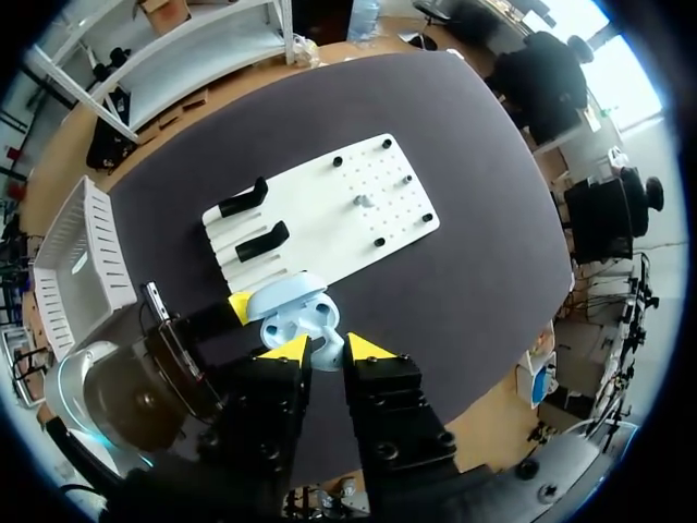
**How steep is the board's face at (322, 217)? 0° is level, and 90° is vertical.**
0°

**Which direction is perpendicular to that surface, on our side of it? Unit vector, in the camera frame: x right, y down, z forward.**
x=0.15, y=-0.03, z=-0.99

